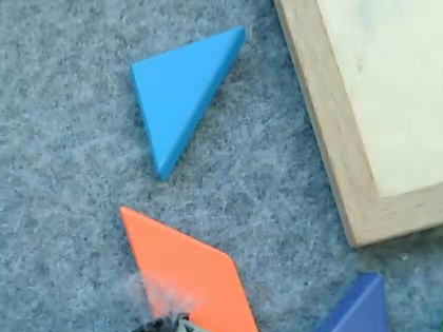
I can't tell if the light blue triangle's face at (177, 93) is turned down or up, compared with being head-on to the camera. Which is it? Up
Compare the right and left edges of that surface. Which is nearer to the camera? The right edge
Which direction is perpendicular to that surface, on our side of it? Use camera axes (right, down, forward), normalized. (-0.09, -0.25, -0.96)
